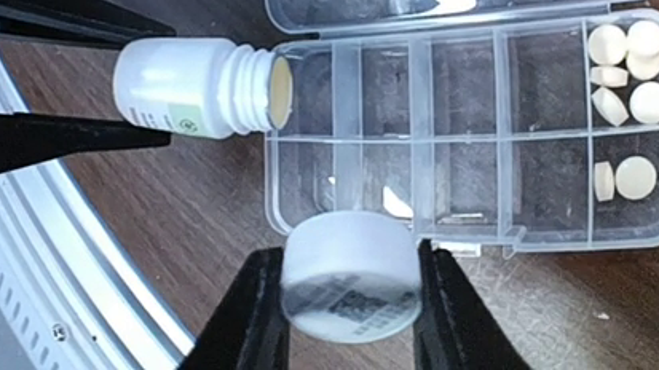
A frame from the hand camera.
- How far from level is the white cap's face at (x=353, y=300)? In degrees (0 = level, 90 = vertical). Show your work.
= Normal (right, down, forward): x=0.03, y=0.67, z=-0.74
Up: x=-0.46, y=0.12, z=-0.88
Result: 44 degrees
